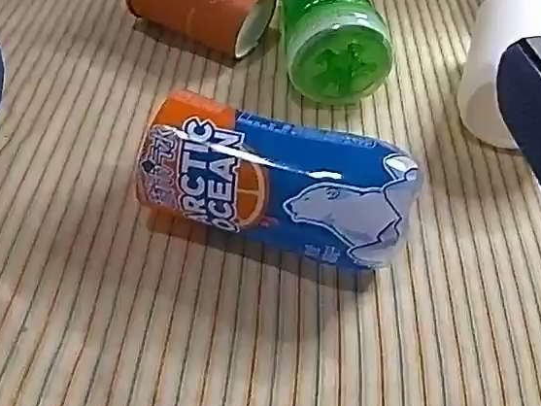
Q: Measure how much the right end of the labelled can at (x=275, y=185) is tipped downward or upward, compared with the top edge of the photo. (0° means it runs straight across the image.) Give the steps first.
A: Ends: right (x=411, y=218); left (x=142, y=141)
Result: 16° down
